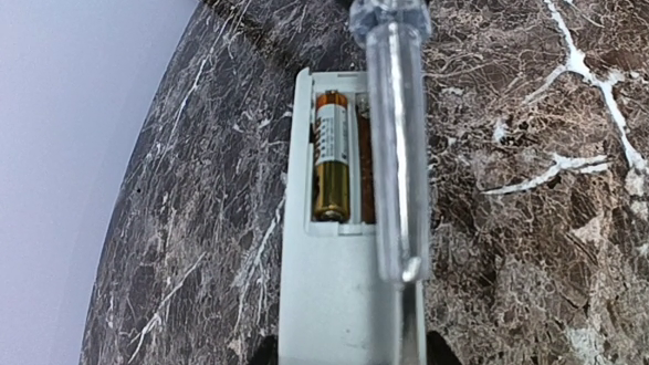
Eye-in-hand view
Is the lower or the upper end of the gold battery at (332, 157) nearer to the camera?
The lower end
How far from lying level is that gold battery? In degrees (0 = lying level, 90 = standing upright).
0°
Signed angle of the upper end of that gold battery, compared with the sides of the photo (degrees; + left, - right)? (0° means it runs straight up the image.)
1
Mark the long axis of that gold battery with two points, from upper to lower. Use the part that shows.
(331, 92) and (334, 222)
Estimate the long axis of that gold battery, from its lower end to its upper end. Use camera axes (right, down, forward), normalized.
[-0.01, -0.87, 0.48]
